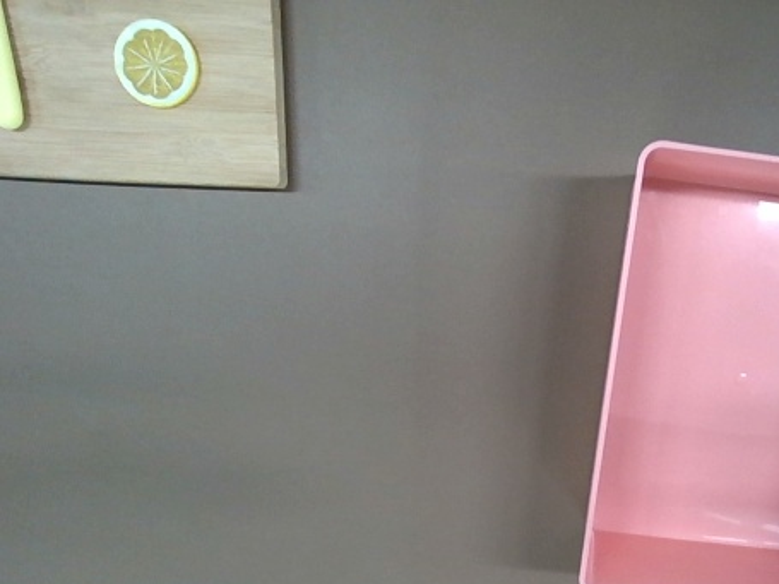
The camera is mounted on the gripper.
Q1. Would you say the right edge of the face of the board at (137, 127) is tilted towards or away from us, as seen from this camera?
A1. towards

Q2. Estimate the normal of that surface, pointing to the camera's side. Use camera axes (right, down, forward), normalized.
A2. [-0.23, 0.09, -0.97]

